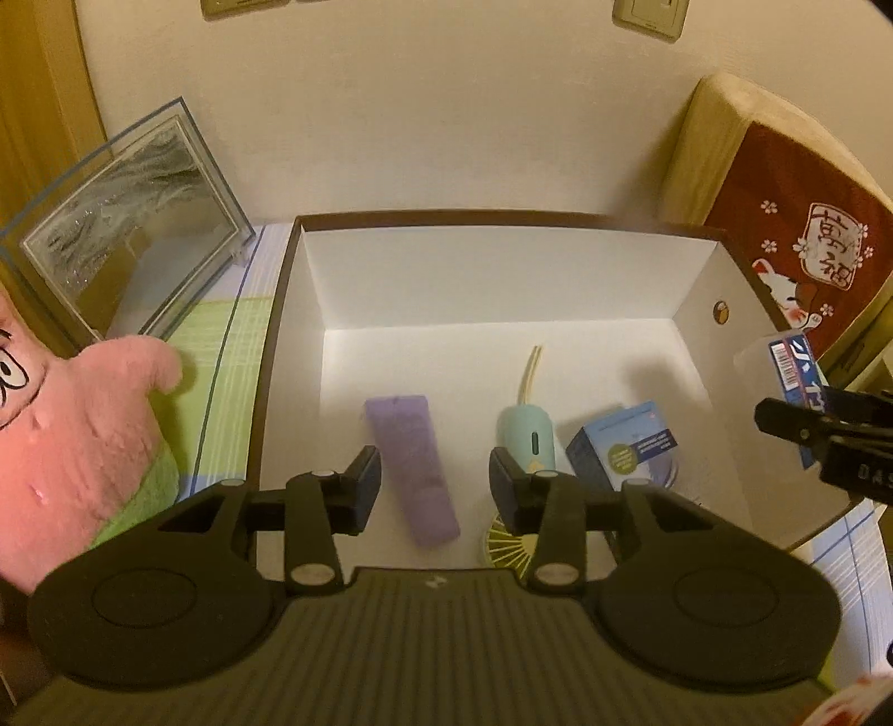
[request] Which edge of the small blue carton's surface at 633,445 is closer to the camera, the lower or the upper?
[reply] Lower
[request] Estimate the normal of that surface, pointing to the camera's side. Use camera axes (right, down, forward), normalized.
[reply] (0.06, -0.58, -0.81)
